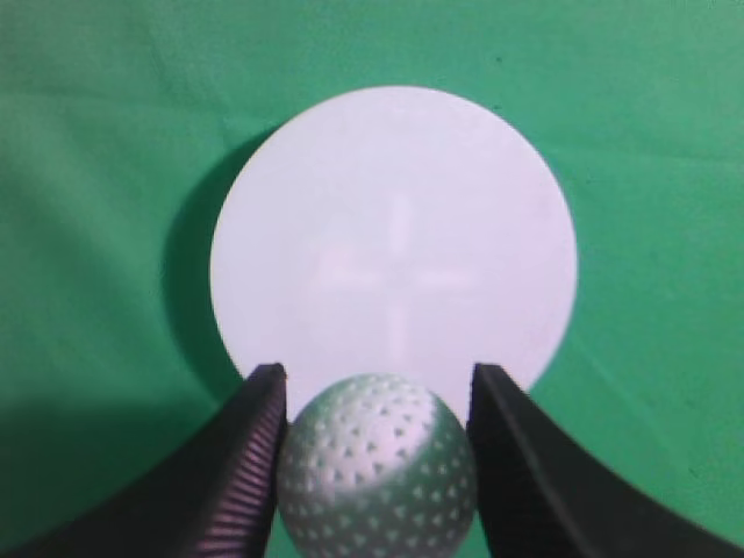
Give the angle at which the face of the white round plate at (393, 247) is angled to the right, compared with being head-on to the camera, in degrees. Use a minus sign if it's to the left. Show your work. Normal (right, down, forward): [0.03, 0.19, -0.98]
Result: 4
